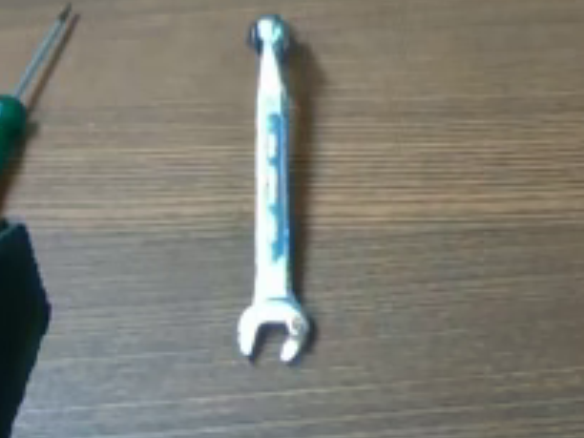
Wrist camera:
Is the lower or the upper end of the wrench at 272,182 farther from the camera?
The upper end

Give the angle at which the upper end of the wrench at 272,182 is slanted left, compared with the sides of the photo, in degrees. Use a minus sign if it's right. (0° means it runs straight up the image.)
0

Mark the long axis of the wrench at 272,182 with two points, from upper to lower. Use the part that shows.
272,15 and 272,363

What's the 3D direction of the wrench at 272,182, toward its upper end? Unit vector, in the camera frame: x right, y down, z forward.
x=-0.04, y=-0.86, z=0.50

